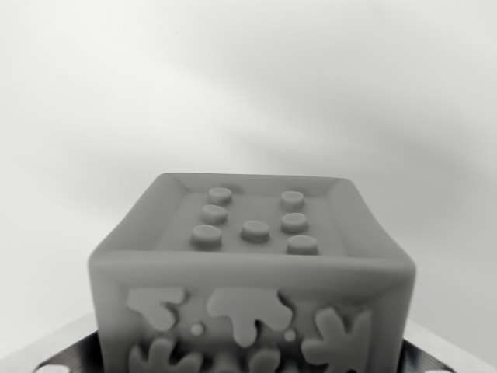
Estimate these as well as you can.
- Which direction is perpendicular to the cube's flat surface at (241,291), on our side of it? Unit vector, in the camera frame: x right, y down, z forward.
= (-0.01, 0.33, -0.94)
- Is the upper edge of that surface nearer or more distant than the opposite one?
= Nearer.
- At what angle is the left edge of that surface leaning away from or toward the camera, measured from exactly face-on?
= 2 deg away from the camera.
